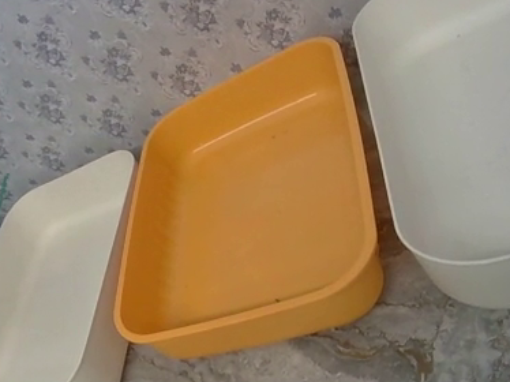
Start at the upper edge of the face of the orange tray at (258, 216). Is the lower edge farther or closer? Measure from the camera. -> Closer.
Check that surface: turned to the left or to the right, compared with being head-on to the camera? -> To the left.
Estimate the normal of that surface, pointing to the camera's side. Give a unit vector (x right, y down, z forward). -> [-0.45, -0.63, -0.63]
